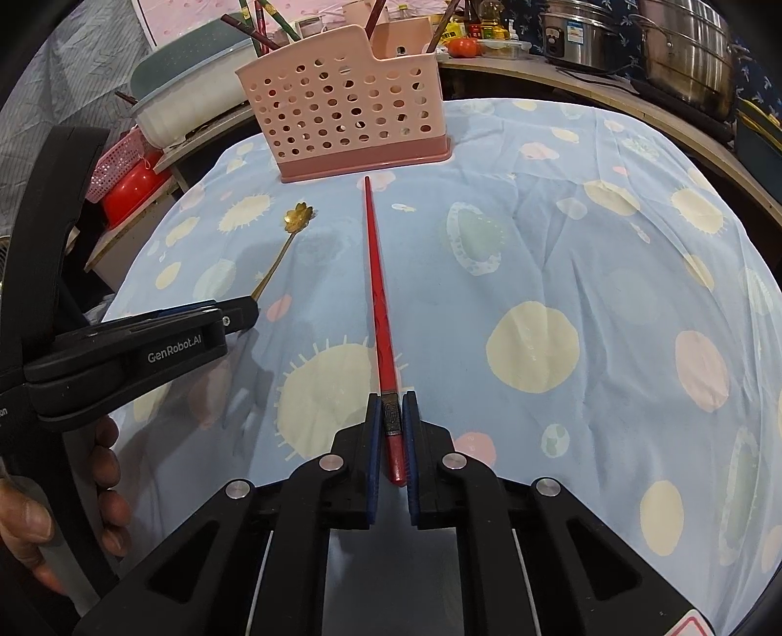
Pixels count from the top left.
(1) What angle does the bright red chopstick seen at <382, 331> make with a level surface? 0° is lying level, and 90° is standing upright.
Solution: 2 degrees
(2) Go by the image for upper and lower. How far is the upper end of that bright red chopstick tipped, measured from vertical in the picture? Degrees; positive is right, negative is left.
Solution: -6
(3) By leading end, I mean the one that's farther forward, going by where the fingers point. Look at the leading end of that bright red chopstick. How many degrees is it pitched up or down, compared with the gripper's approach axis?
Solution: up by 39 degrees
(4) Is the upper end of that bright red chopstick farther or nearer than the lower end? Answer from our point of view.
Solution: farther
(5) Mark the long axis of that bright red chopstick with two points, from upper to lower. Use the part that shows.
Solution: <367, 176> and <400, 486>
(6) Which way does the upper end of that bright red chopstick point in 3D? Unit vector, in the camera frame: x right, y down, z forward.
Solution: [-0.10, -0.78, 0.62]
